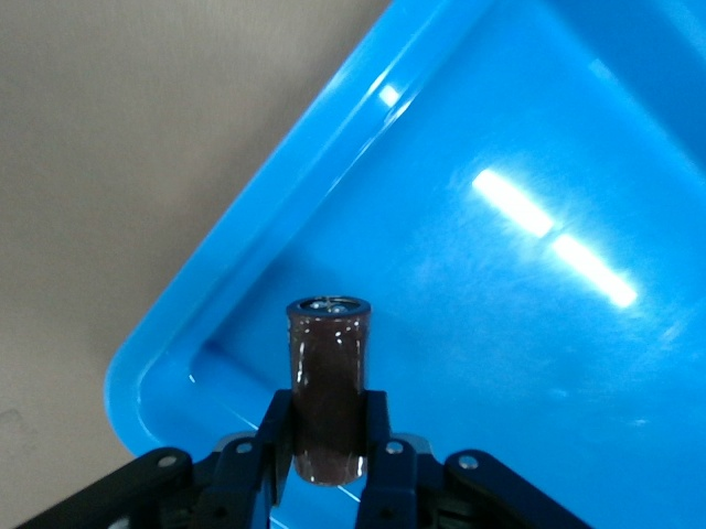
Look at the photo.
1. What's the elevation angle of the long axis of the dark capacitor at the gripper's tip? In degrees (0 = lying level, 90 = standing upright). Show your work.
Ends: upper 328,296; lower 328,485
Axis, lower to upper (right, down, forward): (0.01, -0.98, -0.19)
Up: (-0.03, 0.25, -0.97)
Result: 3 degrees
